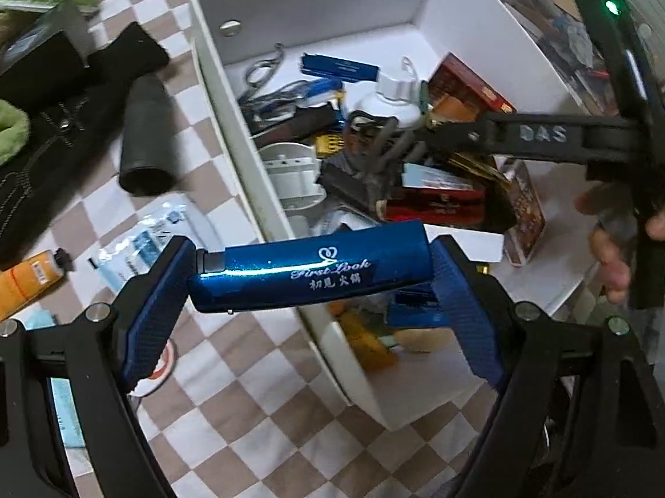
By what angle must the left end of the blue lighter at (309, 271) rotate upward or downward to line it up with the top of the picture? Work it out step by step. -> Ends: left (188, 284); right (429, 248)
Result: Turn it 8° upward.
